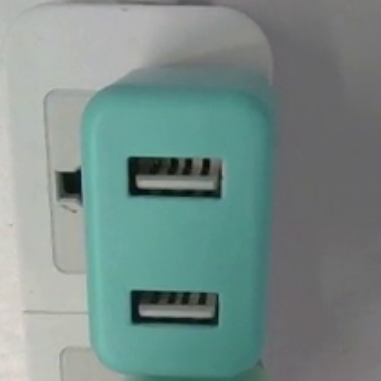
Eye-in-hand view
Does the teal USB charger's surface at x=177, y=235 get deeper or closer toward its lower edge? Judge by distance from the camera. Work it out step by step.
Normal (right, down, forward): x=0.02, y=0.10, z=-0.99
Result: Deeper.
